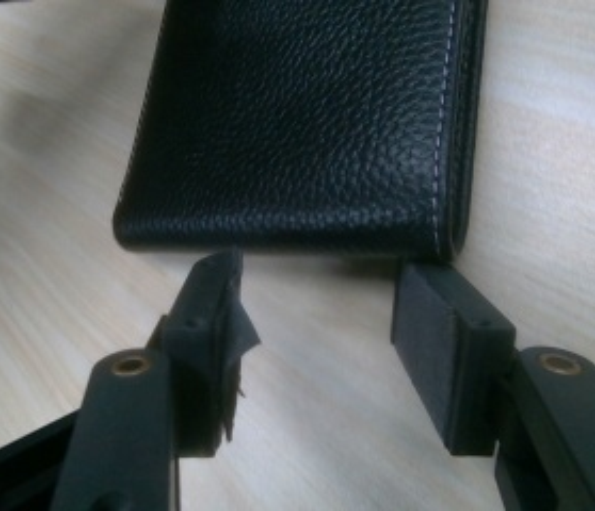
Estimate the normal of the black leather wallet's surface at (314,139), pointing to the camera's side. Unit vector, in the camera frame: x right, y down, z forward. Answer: [-0.44, -0.22, -0.87]
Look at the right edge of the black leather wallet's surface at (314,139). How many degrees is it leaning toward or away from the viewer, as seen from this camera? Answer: toward by 27°
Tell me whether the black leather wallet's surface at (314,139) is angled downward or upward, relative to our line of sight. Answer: up
